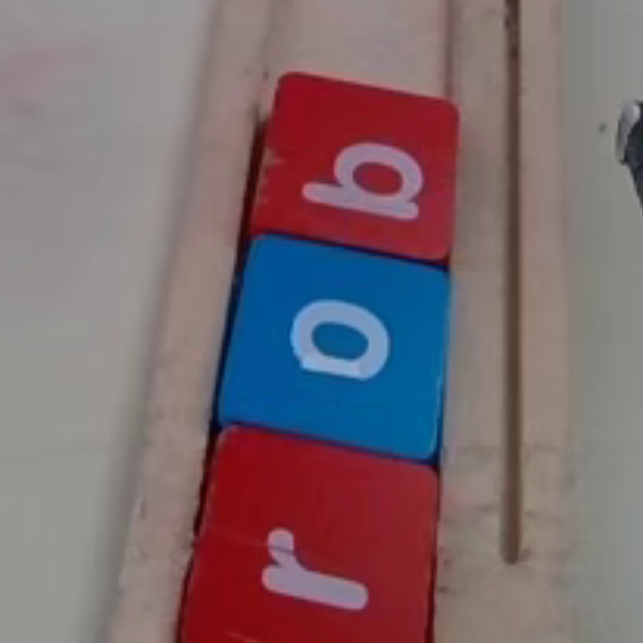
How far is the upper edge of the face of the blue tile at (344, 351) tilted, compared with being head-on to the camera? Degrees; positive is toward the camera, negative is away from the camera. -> -26
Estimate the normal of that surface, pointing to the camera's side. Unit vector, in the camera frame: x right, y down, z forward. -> (0.12, -0.45, -0.88)
